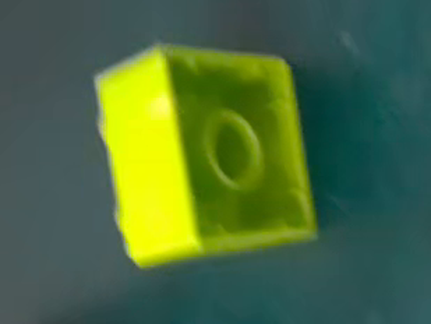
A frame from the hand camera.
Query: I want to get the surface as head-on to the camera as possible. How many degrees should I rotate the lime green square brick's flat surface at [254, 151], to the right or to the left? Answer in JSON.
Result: {"turn": "left", "degrees": 44}
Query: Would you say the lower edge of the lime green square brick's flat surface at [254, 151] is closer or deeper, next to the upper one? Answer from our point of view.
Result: closer
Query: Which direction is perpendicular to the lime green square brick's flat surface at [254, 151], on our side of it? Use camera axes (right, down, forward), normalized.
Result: [0.66, -0.19, -0.73]
